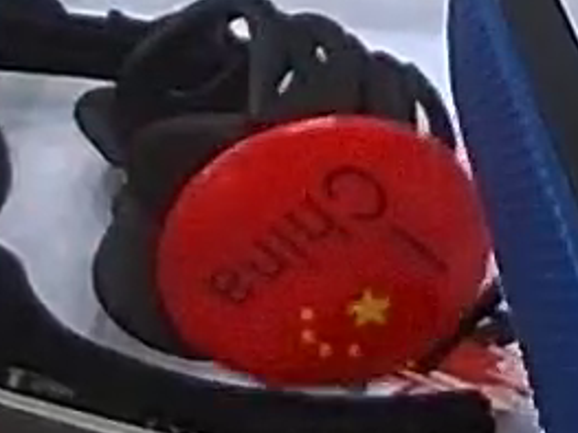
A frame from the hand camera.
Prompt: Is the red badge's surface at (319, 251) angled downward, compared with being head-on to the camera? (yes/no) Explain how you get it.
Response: Normal (right, down, forward): [-0.08, 0.40, -0.91]
Result: yes

